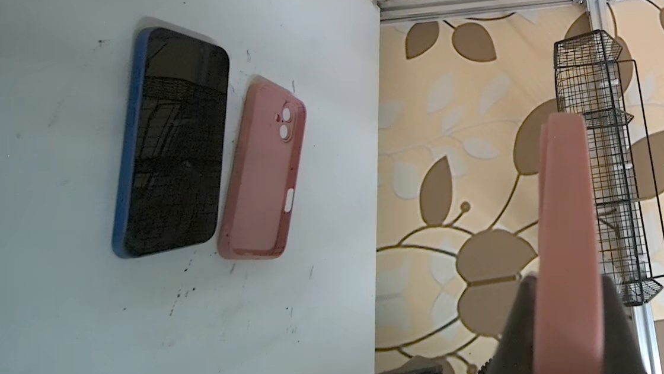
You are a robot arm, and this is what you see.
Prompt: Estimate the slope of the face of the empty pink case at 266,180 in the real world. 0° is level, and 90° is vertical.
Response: 1°.

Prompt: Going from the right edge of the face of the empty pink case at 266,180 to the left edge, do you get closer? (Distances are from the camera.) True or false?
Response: True.

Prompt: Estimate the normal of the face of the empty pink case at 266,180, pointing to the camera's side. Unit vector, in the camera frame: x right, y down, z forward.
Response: [0.88, -0.04, -0.47]

